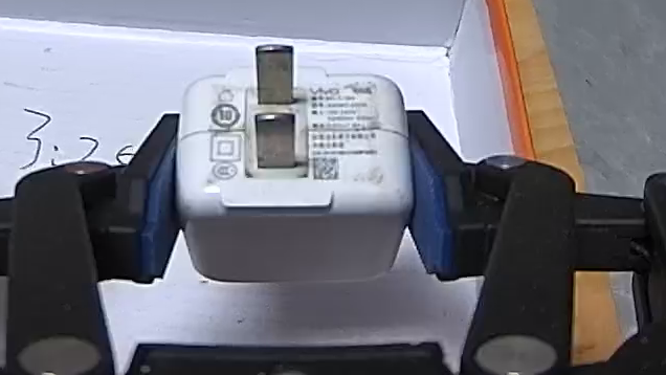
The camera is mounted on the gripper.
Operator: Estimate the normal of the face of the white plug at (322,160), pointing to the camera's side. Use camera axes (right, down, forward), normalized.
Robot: (0.08, -0.42, -0.90)
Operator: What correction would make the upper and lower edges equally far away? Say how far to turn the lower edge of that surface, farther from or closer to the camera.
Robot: turn it 27 degrees farther from the camera
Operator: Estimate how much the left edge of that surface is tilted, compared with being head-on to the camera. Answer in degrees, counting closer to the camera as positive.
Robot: 4
